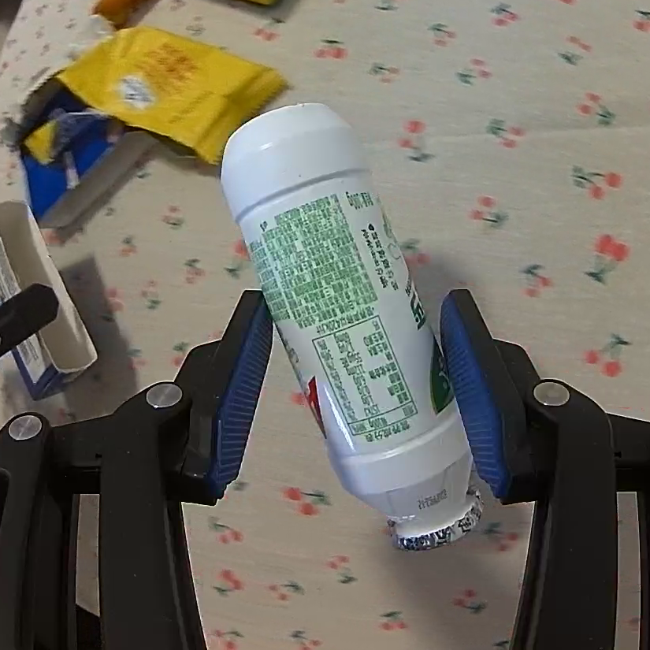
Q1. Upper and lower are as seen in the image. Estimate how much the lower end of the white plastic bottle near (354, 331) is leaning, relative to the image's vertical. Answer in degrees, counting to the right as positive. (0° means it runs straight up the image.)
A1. 21

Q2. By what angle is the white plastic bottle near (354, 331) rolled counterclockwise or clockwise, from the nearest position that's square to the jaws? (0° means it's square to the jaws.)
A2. 24 degrees CCW

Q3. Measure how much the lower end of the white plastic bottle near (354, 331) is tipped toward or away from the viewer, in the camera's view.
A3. 5 degrees away

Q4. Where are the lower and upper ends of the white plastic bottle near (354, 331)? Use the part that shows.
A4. (443, 544) and (273, 111)

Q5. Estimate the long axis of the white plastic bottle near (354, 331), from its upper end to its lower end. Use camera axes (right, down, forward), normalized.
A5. (0.35, 0.93, 0.04)

